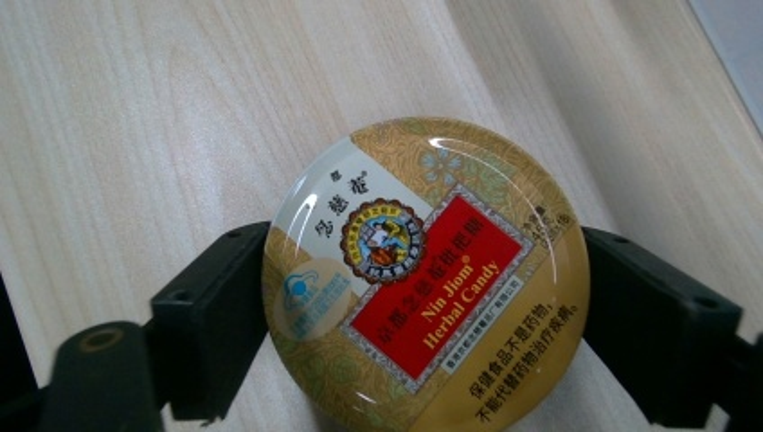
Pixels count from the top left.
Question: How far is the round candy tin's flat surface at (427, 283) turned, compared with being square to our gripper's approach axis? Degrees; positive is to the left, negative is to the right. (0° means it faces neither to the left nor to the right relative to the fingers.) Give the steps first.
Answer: Normal (right, down, forward): x=-0.03, y=-0.09, z=-1.00
Fingers: x=-0.01, y=-0.31, z=0.95
Result: 2

